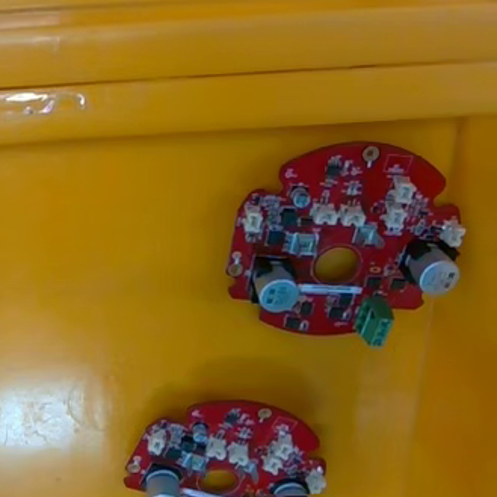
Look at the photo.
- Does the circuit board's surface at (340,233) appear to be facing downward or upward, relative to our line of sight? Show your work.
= Normal (right, down, forward): x=0.18, y=0.51, z=-0.84
Result: downward
